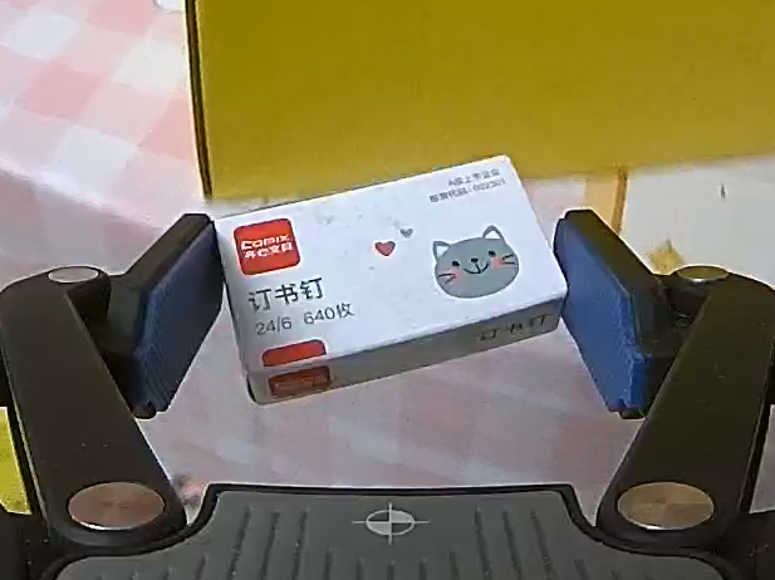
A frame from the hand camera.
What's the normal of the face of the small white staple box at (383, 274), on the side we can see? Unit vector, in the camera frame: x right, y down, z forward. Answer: [-0.02, -0.52, -0.85]
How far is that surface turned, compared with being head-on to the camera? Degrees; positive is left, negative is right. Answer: 2
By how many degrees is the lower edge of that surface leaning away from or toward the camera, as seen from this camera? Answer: 32 degrees toward
